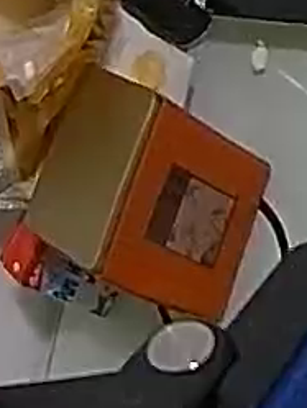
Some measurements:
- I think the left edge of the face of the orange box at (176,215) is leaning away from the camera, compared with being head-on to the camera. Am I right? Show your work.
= Normal (right, down, forward): x=0.64, y=0.30, z=-0.71
Result: no
